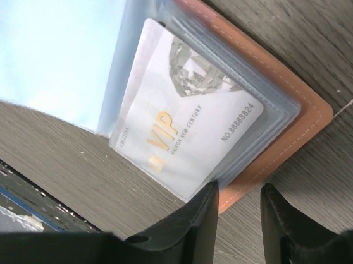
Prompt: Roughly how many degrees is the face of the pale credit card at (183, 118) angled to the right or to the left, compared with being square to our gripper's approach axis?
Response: To the left by 21°.

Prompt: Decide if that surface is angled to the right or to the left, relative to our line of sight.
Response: To the left.

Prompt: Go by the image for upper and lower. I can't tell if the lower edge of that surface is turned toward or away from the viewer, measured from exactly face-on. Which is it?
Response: Away from the viewer.

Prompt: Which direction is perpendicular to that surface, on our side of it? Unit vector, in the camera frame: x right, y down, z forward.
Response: x=-0.52, y=0.49, z=-0.70

